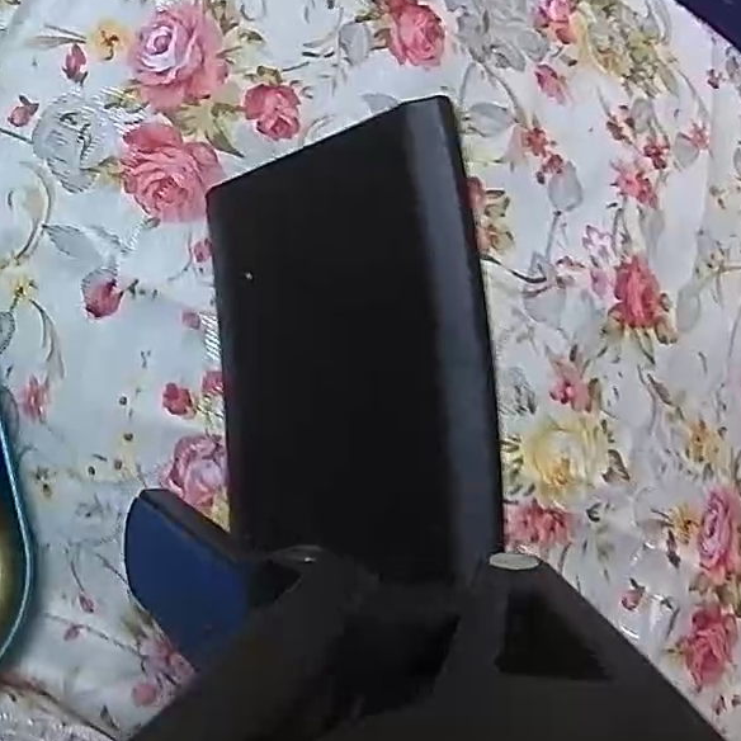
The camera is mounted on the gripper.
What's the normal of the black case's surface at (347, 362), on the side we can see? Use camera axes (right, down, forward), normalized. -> x=-0.63, y=0.07, z=-0.78
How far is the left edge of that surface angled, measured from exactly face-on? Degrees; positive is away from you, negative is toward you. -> 40
